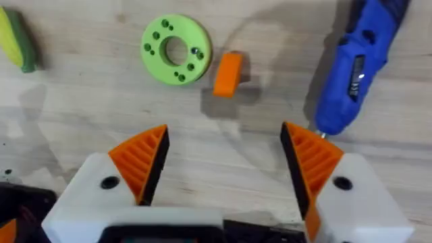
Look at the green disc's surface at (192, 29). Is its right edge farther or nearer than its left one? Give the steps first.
Normal (right, down, forward): (-0.17, 0.31, -0.94)
Result: nearer
